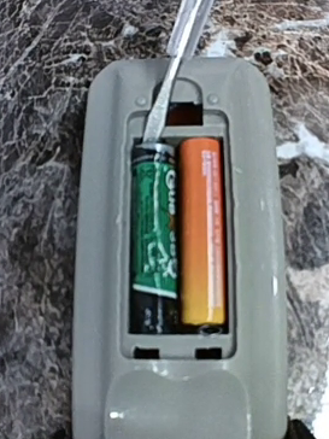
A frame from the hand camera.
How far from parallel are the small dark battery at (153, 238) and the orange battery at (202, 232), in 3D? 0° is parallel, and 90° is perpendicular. 2°
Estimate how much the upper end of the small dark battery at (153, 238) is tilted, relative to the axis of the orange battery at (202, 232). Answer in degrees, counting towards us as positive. 2
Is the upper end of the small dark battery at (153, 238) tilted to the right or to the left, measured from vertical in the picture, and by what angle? Left by 1°
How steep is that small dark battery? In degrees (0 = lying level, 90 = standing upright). 2°
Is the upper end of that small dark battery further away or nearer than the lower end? Further away
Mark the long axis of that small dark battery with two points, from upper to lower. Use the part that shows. (152, 142) and (156, 333)
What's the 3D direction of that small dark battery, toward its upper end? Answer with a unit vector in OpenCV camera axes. (-0.03, -0.97, 0.24)
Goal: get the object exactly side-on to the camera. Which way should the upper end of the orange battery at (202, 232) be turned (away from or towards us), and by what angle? Turn it towards us by 15°
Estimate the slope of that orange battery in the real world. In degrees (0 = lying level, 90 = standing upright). 0°
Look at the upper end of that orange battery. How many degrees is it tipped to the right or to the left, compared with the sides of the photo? Left by 2°
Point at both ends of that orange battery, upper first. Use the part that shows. (199, 138) and (205, 326)
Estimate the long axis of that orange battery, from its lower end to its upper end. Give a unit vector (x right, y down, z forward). (-0.01, -0.96, 0.27)
